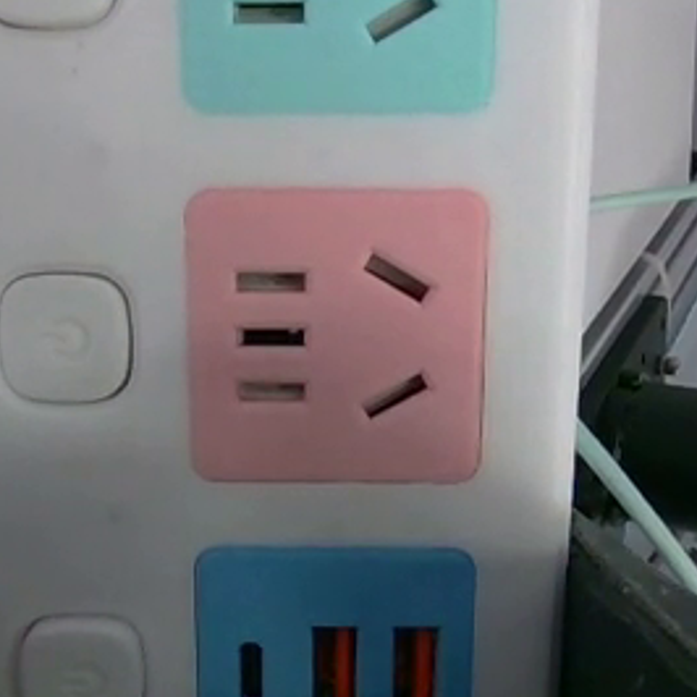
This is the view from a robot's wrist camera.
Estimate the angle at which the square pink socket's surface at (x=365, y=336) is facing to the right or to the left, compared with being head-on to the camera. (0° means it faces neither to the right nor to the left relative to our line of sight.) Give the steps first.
Normal (right, down, forward): (0.03, 0.16, -0.99)
Result: right by 2 degrees
